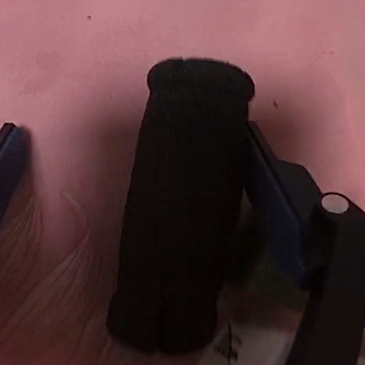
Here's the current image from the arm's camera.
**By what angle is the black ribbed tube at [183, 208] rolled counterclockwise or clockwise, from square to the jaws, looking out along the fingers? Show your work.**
Ends: upper [204, 58]; lower [153, 354]
Axis, lower to upper (right, down, forward): x=0.15, y=-0.99, z=0.00
Fingers: x=-0.13, y=-0.61, z=0.78
Result: CW by 12°

